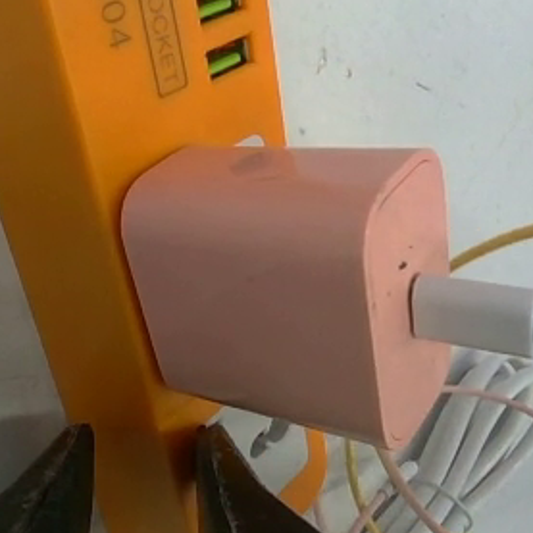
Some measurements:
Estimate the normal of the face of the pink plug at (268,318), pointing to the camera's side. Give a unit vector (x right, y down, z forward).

(-0.48, 0.49, -0.73)

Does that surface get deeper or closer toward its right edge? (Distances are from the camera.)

Closer.

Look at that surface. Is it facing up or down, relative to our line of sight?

Down.

